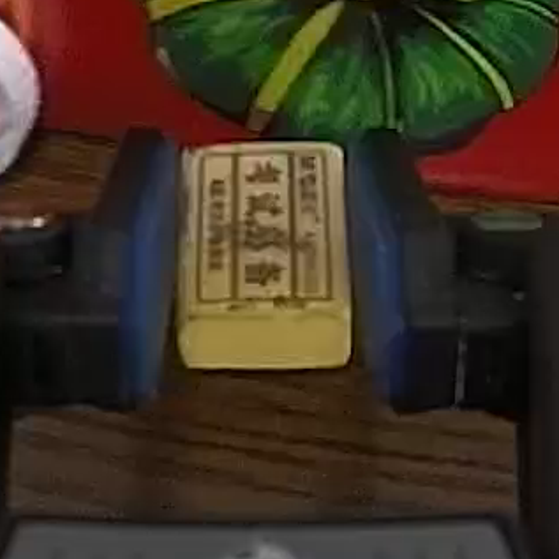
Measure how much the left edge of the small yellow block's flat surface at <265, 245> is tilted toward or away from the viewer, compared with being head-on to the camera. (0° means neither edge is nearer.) Away from the viewer by 5 degrees
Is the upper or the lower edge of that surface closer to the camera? The lower edge
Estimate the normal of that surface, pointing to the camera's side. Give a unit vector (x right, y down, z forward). (-0.07, -0.38, -0.92)
